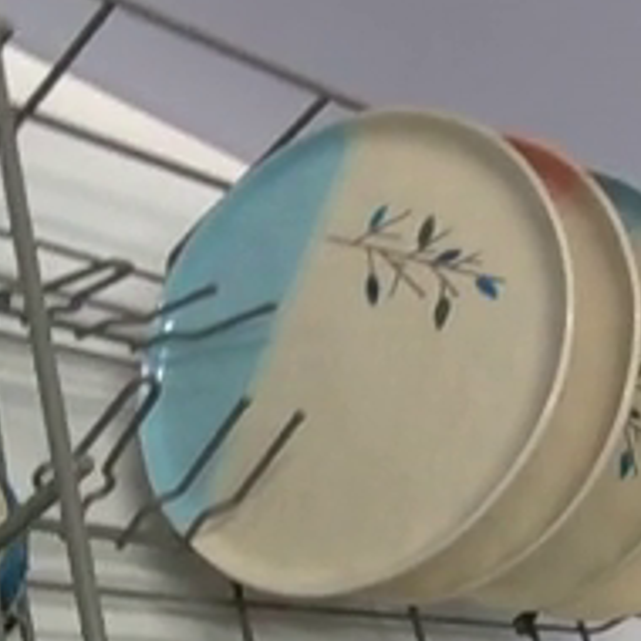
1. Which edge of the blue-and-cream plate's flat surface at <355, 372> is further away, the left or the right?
the left edge
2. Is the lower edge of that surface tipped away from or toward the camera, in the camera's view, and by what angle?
toward the camera by 21°
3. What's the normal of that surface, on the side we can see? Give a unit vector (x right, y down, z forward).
[-0.51, -0.34, -0.79]
